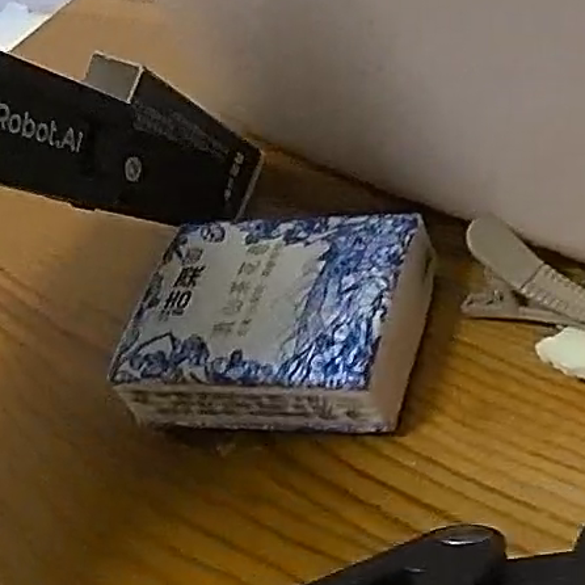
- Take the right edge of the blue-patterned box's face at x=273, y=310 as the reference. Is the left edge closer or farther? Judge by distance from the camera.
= Farther
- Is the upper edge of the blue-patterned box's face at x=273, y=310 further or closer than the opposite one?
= Further
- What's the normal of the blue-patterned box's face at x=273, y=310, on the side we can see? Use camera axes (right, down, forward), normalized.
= x=-0.35, y=-0.67, z=-0.66
